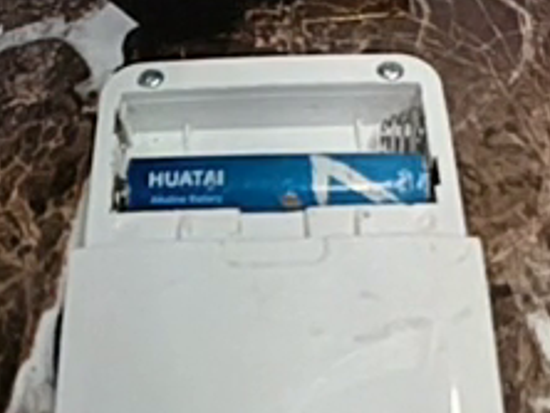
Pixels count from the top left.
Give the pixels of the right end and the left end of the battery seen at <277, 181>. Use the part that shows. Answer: <432, 178> and <121, 187>
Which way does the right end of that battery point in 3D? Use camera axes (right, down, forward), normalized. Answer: x=1.00, y=-0.03, z=-0.04
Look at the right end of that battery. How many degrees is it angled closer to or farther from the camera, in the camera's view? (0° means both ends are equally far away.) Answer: Closer to the camera by 2 deg
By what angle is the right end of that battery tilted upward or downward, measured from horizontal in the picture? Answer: Upward by 2 deg
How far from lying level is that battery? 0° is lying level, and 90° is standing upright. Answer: 1 deg
